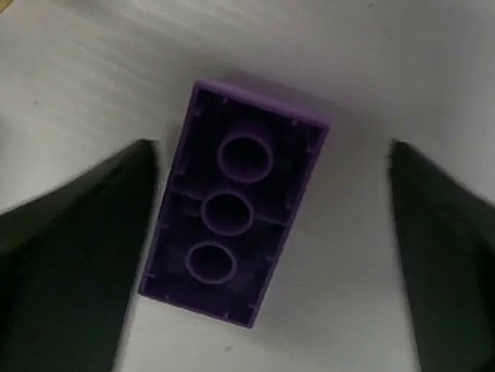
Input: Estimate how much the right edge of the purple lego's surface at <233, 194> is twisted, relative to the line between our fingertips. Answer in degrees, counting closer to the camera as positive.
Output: 3
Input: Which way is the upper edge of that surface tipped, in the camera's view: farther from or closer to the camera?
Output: Closer.
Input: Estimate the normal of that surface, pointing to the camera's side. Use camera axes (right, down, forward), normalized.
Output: (-0.13, 0.51, -0.85)
